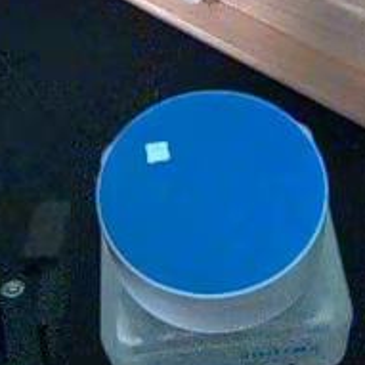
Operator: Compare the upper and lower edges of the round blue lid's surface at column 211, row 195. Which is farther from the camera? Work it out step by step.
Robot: Normal (right, down, forward): [-0.09, -0.46, -0.88]
Result: Upper.
